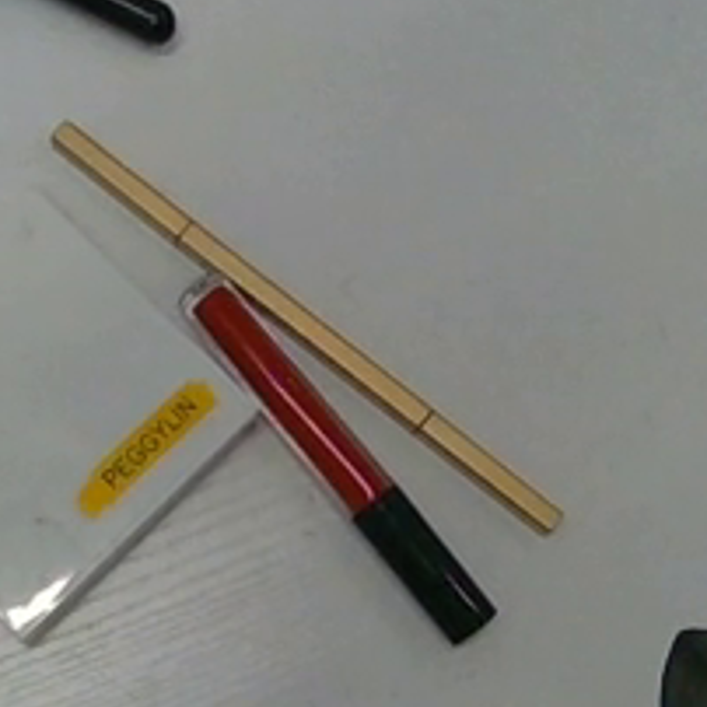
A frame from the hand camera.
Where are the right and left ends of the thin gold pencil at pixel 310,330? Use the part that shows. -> 556,526 and 55,130
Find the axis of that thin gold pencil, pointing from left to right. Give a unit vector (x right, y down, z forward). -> (0.78, 0.62, -0.07)
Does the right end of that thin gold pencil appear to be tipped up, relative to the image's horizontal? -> No.
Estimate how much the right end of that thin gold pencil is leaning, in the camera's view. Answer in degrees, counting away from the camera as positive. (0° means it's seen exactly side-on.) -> -6
